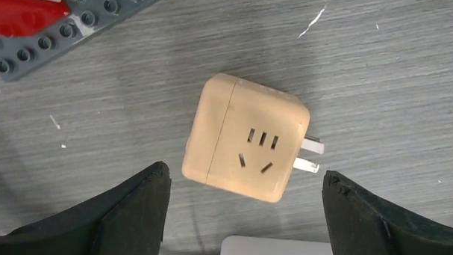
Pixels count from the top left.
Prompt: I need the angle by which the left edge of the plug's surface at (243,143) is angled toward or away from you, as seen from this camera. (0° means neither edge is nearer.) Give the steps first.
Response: Normal (right, down, forward): [-0.07, 0.22, -0.97]
Result: away by 1°

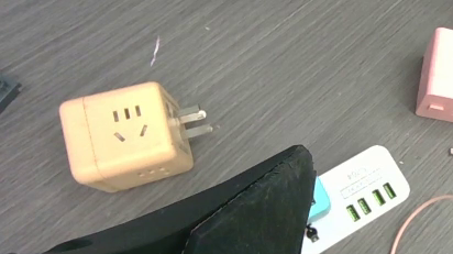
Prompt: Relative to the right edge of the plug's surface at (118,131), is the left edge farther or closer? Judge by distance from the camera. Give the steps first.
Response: Normal (right, down, forward): [-0.16, -0.25, -0.95]
Result: farther

